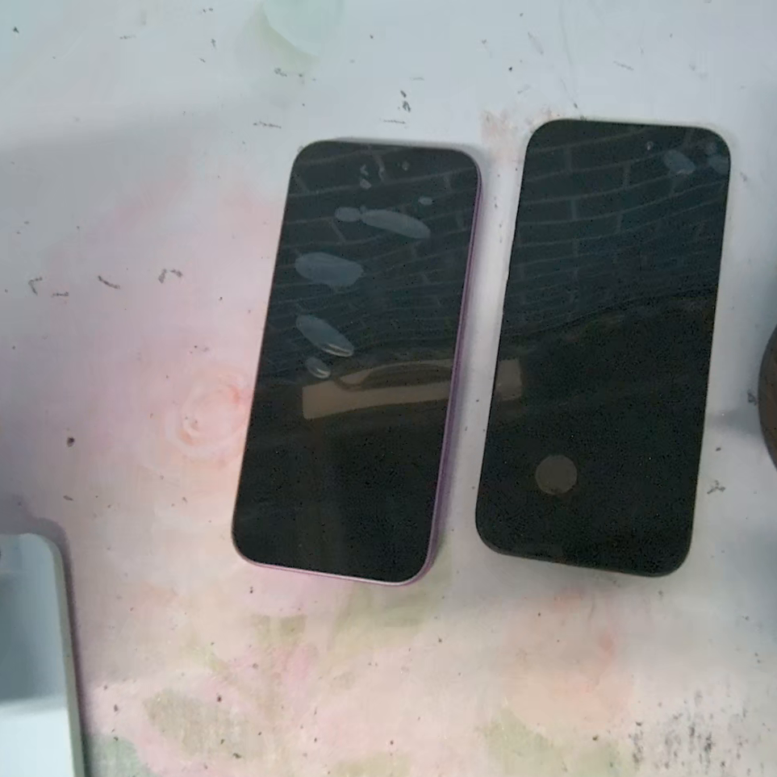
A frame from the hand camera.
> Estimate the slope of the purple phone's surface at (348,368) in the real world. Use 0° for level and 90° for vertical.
1 deg
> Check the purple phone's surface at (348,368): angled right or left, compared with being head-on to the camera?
left
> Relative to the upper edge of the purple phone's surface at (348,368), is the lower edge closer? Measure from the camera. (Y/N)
Y
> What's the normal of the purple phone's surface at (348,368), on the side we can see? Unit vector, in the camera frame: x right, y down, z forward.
[-0.25, -0.29, -0.92]
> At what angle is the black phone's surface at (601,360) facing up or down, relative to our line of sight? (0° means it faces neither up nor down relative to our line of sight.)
up by 20 deg
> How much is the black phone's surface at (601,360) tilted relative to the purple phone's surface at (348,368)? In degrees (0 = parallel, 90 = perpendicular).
1 deg
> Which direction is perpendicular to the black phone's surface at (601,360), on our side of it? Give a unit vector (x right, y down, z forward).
[-0.28, -0.30, -0.91]
